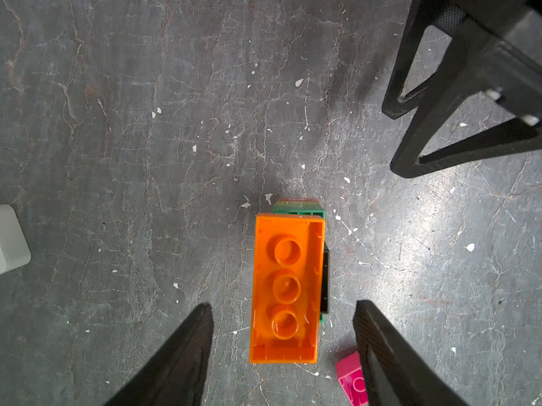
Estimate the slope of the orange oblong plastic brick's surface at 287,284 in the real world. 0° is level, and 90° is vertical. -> 3 degrees
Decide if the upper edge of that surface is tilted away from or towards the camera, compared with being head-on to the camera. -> Towards the camera
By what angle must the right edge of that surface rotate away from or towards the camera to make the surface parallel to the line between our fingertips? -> 0 degrees
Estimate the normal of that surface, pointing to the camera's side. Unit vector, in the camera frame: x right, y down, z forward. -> (-0.06, 0.11, -0.99)
